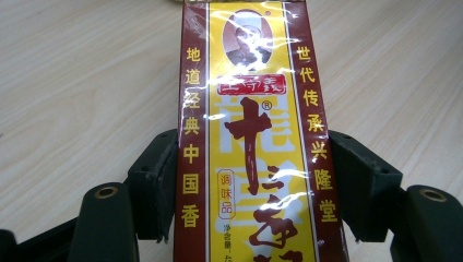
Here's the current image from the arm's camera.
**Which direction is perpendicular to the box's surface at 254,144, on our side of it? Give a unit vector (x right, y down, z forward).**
(0.02, -0.31, -0.95)

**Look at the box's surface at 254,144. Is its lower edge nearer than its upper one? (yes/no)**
yes

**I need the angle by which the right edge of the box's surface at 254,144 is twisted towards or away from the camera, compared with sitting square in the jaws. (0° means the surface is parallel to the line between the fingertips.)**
away by 1 degree

